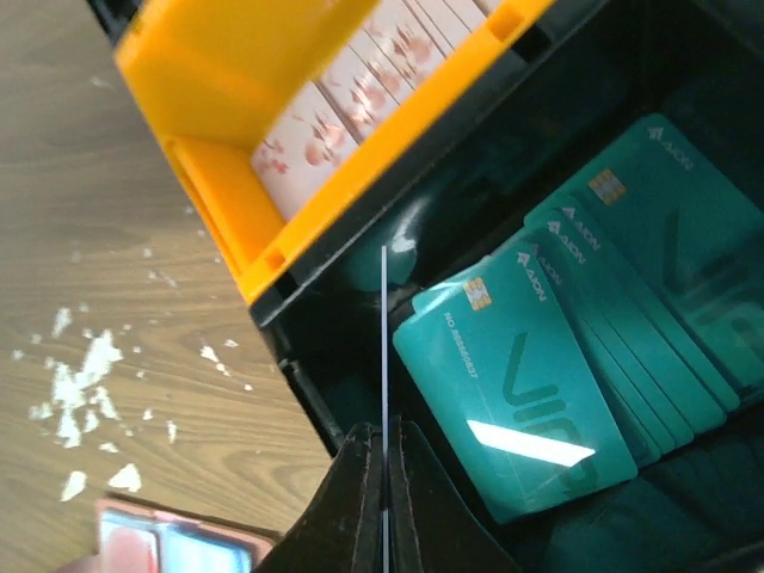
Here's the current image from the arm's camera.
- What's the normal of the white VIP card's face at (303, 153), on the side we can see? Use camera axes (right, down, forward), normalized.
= [-0.51, 0.03, -0.86]
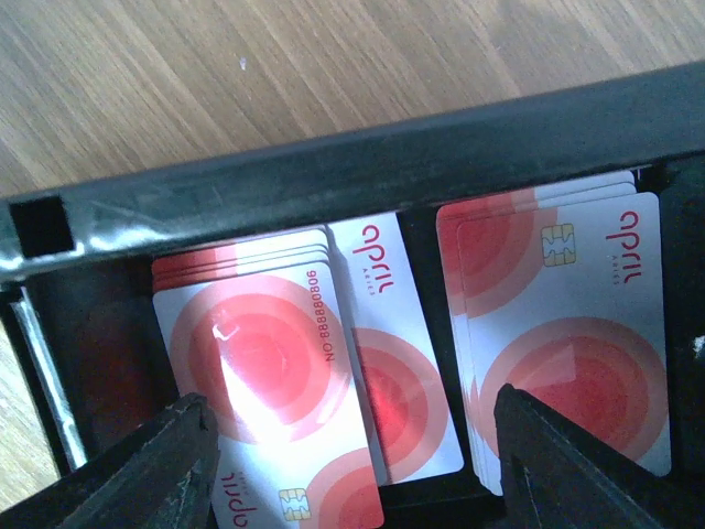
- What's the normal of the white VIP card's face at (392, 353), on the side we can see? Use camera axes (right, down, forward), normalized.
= [-0.02, 0.21, -0.98]
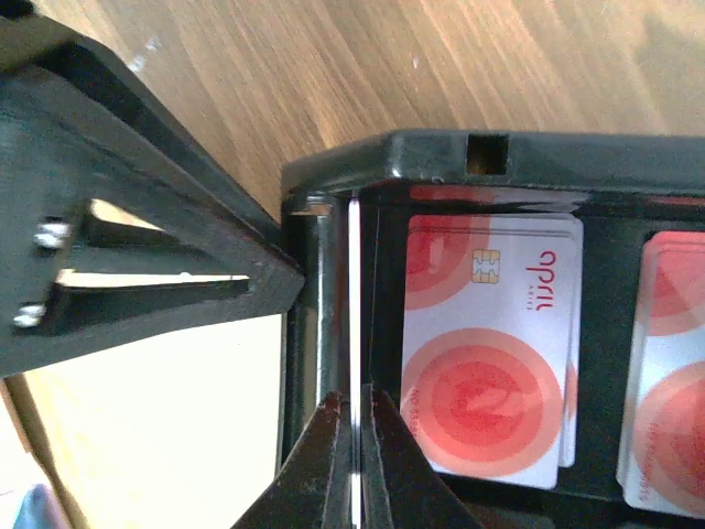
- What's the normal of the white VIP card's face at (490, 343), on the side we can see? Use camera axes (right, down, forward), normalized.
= [-0.20, 0.10, -0.97]
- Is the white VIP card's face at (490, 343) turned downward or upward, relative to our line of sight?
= Downward
